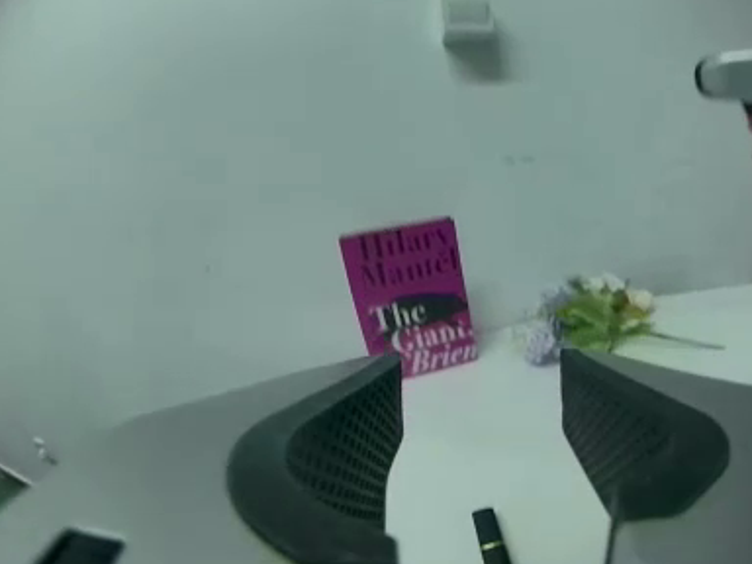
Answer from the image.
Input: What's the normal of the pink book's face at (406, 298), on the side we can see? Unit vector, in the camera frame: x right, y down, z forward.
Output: (-0.04, 0.29, -0.95)
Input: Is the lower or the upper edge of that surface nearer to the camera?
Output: The upper edge.
